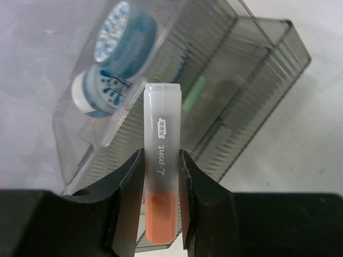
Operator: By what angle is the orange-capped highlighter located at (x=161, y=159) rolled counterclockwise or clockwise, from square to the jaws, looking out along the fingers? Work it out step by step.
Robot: Ends: upper (x=160, y=83); lower (x=161, y=243)
Axis, lower to upper (right, down, forward): (0.01, -0.98, -0.17)
Fingers: (0.01, -0.77, 0.64)
Result: 0°
